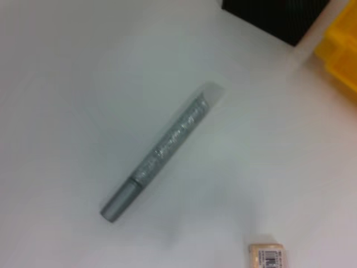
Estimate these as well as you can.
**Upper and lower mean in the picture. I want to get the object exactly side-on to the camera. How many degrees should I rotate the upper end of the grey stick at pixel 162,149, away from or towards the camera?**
turn it towards the camera by 12°

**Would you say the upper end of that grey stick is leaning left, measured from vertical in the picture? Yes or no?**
no

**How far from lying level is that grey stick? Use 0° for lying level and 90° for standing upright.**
4°

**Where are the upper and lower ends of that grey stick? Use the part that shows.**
215,82 and 107,220

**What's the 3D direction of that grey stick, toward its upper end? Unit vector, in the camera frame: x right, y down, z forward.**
(0.59, -0.76, 0.26)

